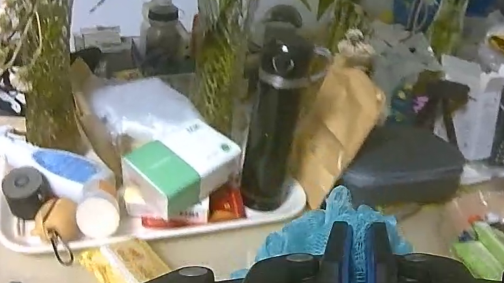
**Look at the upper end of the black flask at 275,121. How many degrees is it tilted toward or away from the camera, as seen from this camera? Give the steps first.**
Ends: upper 295,33; lower 257,209
Axis, lower to upper (right, down, forward): (0.16, -0.85, -0.50)
Result: toward by 28 degrees

